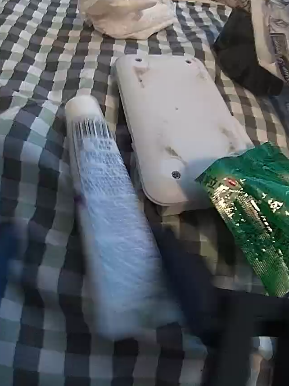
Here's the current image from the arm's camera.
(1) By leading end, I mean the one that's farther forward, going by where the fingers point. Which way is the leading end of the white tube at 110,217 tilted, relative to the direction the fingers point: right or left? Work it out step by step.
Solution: Ends: upper 78,96; lower 141,337
Axis, lower to upper (right, down, forward): (-0.30, -0.83, 0.46)
Fingers: (-0.21, -0.38, 0.90)
Result: left
